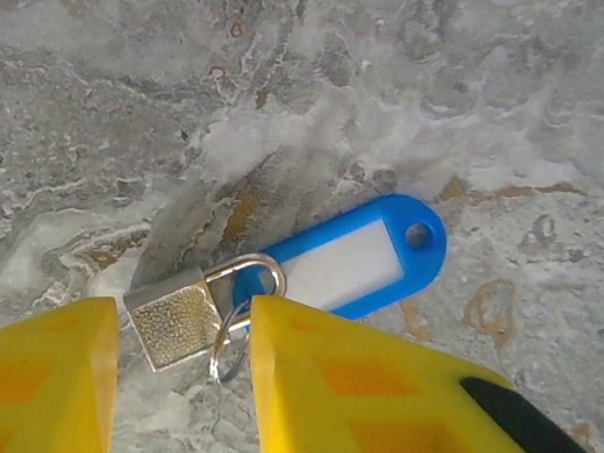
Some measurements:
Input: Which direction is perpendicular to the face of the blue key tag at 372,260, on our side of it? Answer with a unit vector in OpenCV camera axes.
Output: (0.26, 0.29, -0.92)
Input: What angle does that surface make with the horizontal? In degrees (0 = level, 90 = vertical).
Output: 3 deg
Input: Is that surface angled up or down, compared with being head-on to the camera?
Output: down
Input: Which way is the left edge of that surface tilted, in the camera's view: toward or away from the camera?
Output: toward
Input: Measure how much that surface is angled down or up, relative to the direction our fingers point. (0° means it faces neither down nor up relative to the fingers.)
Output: 19 deg up
